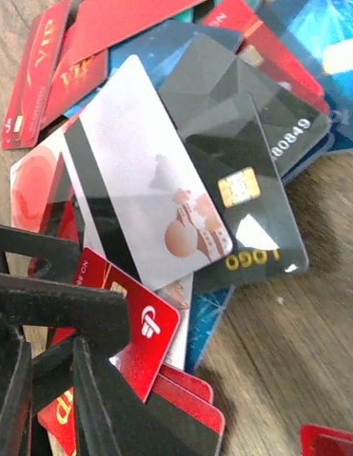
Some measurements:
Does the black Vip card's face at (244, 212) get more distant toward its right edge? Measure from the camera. Nope
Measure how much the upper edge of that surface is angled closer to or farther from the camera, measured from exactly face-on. 6° farther from the camera
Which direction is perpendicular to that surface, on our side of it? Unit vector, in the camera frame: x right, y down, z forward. (-0.48, -0.07, -0.87)
